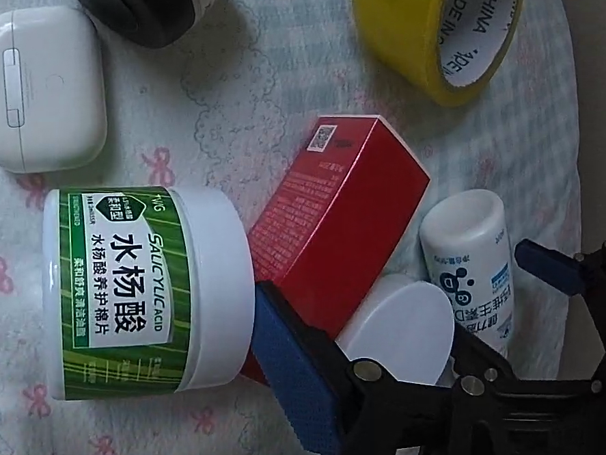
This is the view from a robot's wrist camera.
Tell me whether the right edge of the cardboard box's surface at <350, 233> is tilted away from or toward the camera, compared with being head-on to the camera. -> Away
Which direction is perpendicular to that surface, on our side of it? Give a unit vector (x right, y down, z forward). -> [0.50, 0.25, -0.83]
